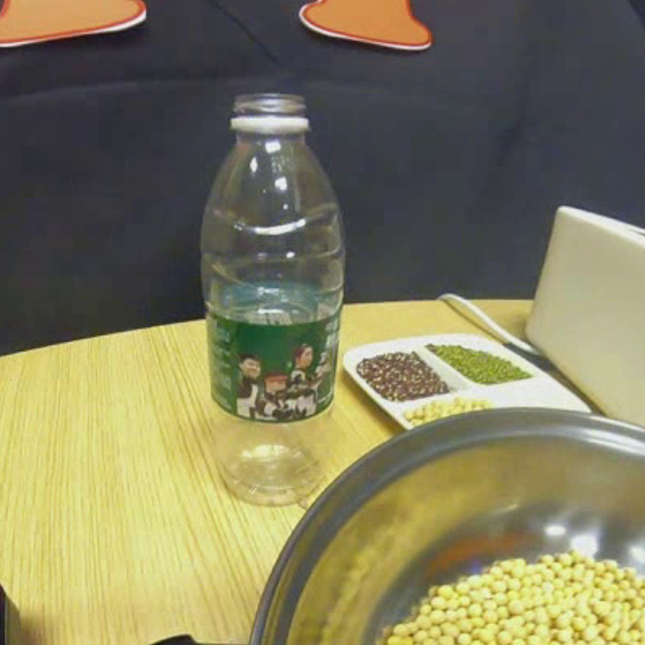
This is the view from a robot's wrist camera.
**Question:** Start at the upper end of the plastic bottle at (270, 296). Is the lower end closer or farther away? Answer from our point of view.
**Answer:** Farther away.

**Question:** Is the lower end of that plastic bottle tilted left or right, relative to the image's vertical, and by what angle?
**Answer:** 0 degrees.

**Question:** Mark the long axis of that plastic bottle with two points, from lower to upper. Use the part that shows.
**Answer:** (266, 503) and (267, 94)

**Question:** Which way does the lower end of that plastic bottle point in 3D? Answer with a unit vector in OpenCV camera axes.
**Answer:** (-0.05, 0.97, 0.25)

